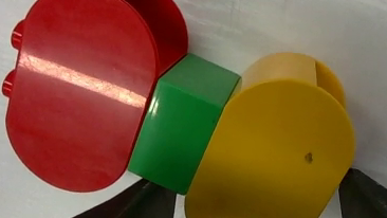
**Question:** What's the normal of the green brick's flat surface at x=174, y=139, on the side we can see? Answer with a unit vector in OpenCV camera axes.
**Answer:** x=-0.21, y=0.29, z=-0.93

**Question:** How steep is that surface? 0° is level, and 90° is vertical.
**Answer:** 4°.

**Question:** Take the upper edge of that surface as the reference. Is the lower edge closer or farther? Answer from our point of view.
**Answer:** Farther.

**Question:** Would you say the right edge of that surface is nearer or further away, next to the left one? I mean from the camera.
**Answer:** Nearer.

